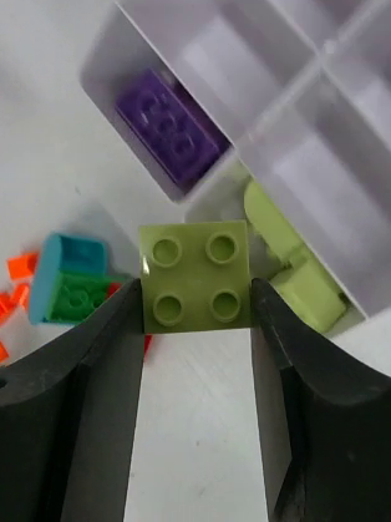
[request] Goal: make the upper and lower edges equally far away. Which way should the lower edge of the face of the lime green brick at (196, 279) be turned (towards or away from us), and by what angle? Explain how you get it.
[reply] Normal (right, down, forward): [0.00, -0.07, -1.00]
Result: Turn it 2 degrees away from us
